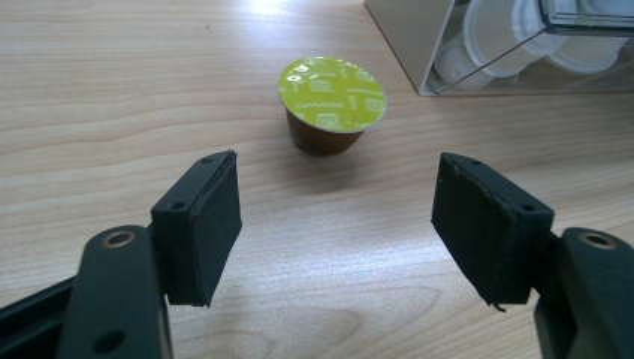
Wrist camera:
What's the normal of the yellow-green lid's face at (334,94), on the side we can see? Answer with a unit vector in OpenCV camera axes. x=0.17, y=-0.55, z=-0.82
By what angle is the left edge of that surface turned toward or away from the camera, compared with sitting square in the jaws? 10° toward.
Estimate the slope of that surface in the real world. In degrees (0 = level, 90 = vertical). 1°.
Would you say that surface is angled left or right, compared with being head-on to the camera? Right.
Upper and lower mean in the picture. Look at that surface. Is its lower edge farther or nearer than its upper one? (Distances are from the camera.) Nearer.
